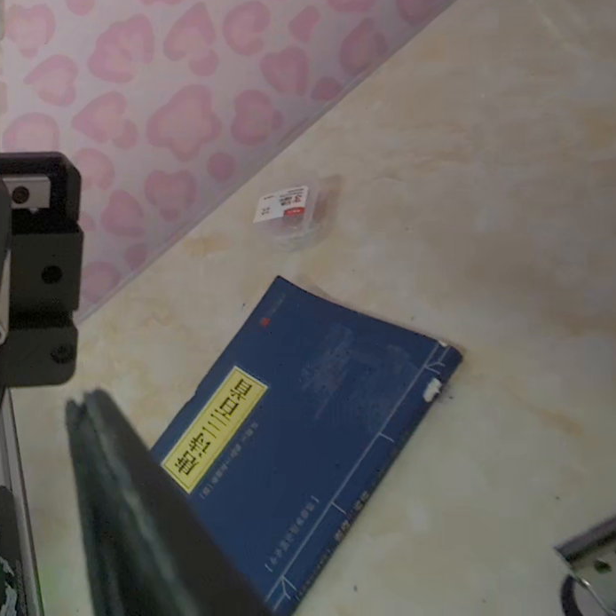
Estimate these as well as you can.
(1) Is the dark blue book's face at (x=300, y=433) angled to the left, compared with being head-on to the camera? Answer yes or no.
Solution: yes
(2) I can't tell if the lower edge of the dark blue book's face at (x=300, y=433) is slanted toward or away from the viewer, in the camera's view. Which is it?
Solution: toward the viewer
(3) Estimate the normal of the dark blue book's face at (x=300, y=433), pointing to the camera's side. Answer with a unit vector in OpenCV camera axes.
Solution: x=-0.41, y=-0.59, z=-0.69
